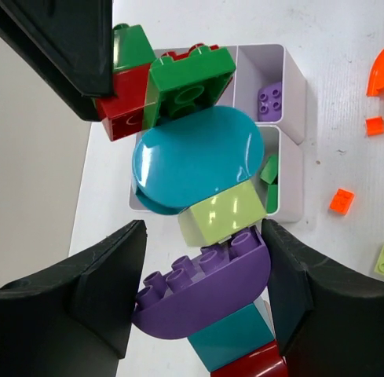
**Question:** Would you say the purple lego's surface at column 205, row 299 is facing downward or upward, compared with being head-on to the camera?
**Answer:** Downward

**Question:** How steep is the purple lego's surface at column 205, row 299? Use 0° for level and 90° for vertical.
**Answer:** 44°

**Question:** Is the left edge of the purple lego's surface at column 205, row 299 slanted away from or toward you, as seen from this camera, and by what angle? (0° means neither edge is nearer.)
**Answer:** 4° toward me

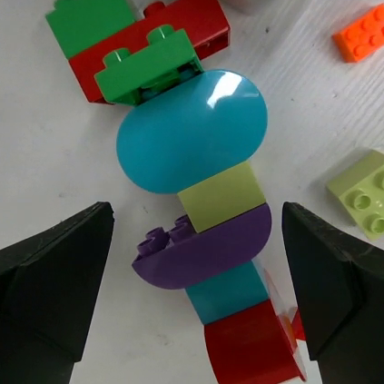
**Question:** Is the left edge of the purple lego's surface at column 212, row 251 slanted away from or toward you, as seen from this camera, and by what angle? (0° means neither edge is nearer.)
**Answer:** 0°

